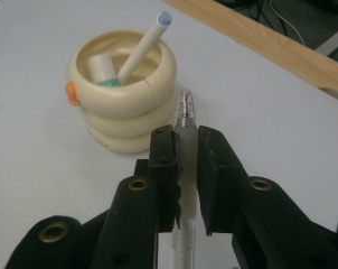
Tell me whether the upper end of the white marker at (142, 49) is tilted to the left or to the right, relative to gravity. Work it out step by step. Ends: upper (169, 14); lower (117, 82)
Axis, lower to upper (right, down, forward): [0.61, -0.48, -0.64]
Up: [0.00, -0.54, -0.84]
Result: to the right
